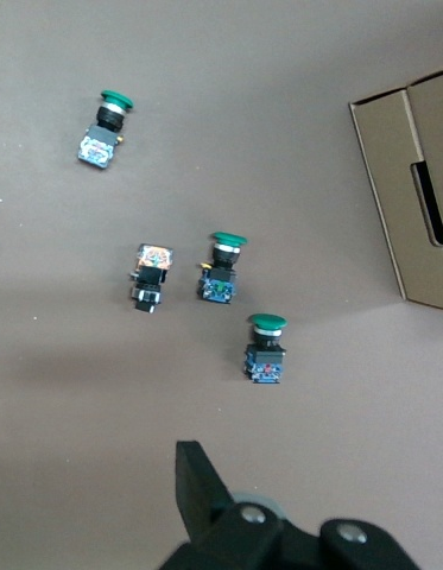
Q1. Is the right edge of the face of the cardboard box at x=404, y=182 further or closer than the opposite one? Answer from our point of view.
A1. Closer.

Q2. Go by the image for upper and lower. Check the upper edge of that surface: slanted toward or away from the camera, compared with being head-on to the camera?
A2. Toward the camera.

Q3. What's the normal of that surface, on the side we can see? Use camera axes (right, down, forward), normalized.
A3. (-0.90, 0.35, -0.25)

